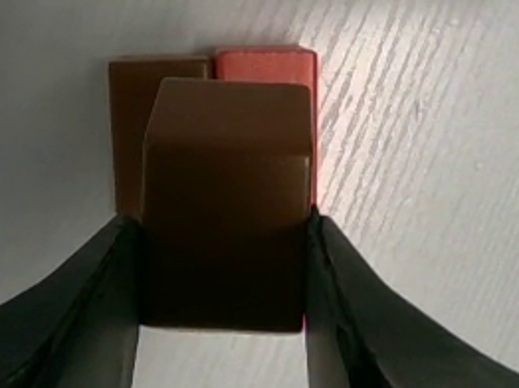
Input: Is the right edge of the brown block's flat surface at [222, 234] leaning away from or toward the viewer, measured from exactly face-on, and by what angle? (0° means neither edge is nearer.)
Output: Toward by 2°.
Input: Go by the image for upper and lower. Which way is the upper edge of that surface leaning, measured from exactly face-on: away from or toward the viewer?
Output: Toward.
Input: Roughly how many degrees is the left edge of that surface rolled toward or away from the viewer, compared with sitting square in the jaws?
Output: 0°.
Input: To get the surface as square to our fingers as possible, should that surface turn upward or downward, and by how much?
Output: Turn it down by 39°.
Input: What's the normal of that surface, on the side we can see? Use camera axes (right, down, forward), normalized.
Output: [0.01, 0.27, -0.96]
